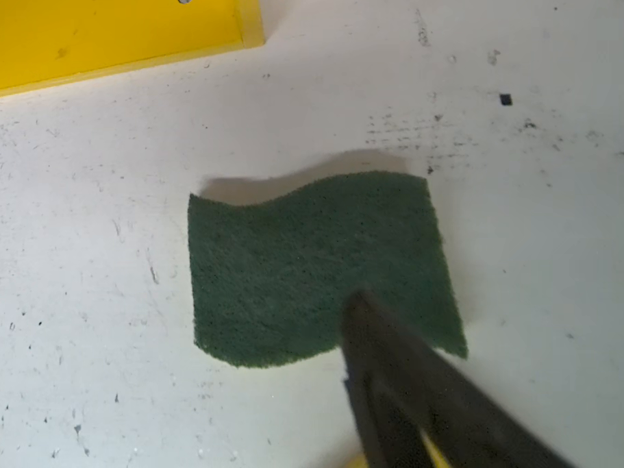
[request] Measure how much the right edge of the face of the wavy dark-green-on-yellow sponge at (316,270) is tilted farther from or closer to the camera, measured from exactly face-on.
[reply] 1° farther
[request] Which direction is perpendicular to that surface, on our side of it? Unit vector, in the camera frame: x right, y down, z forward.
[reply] [0.01, -0.04, -1.00]
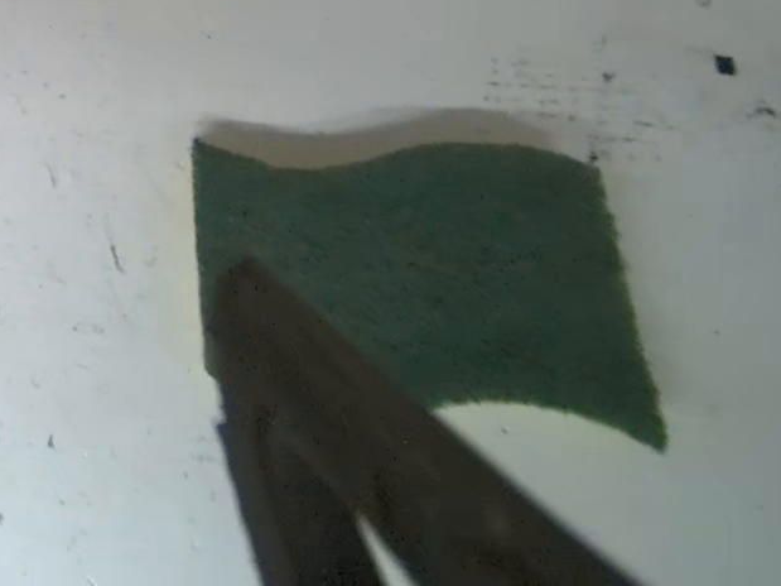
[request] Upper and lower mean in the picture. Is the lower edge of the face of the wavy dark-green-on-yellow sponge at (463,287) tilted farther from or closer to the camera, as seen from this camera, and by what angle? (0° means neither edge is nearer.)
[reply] 4° closer
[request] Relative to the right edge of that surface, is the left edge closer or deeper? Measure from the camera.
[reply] closer
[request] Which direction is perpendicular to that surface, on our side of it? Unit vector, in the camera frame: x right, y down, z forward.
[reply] [0.22, -0.06, -0.97]
